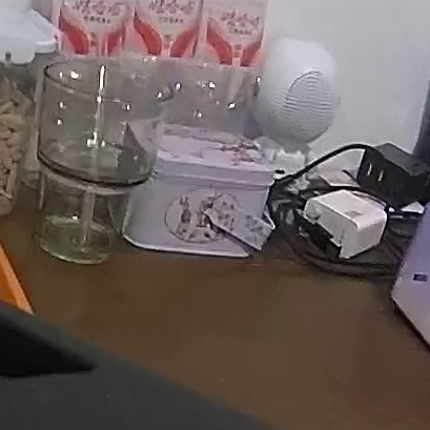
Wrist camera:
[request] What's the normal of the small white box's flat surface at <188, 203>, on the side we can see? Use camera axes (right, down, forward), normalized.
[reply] [0.34, 0.37, -0.86]
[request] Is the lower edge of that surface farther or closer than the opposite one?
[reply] Farther
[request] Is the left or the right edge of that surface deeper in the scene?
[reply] The right edge
